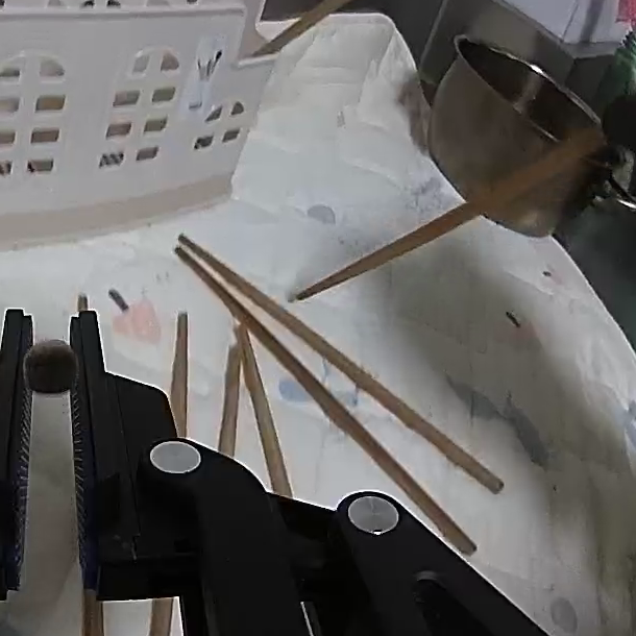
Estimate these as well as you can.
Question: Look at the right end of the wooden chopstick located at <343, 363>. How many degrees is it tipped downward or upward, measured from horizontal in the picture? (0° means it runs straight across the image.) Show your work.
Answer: Ends: right <501, 490>; left <180, 235>
Result: 38° down.

